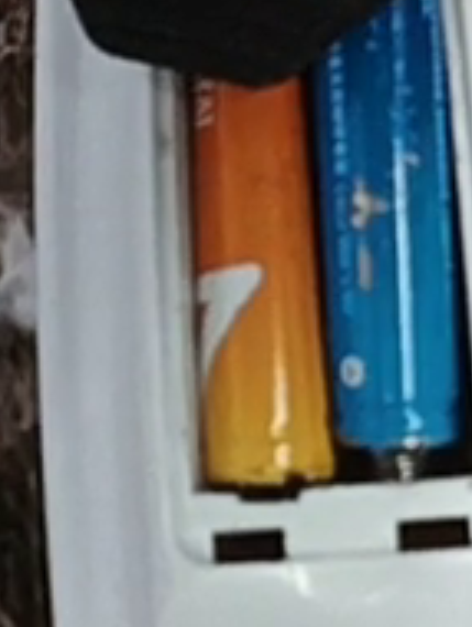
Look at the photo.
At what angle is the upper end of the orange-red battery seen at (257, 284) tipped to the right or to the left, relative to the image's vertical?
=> 4 degrees left
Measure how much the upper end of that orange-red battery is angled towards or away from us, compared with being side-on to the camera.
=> 11 degrees away
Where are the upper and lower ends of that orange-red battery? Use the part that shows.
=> (244, 80) and (273, 487)
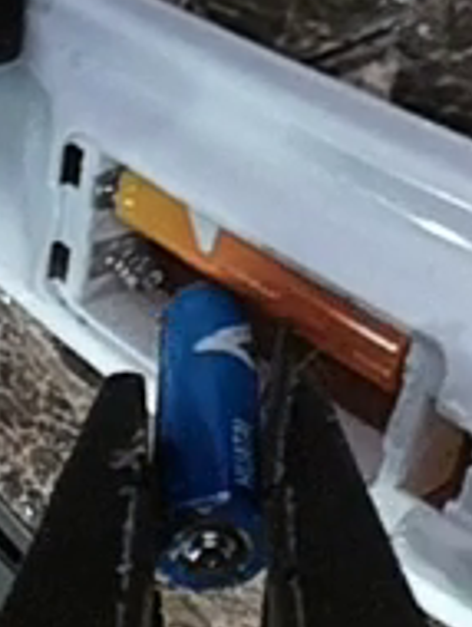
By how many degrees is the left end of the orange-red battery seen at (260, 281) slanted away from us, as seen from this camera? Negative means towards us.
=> 34
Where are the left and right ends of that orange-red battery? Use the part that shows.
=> (112, 187) and (410, 371)
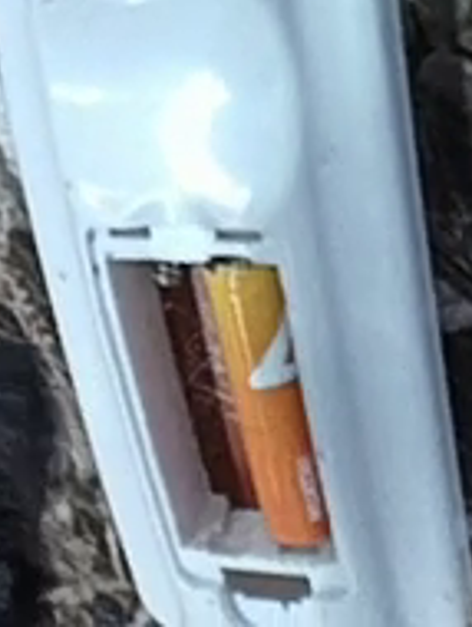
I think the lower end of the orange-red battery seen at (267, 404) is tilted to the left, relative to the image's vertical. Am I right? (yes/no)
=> no
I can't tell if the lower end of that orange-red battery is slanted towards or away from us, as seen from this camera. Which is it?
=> away
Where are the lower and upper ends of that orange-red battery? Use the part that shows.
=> (303, 548) and (235, 260)
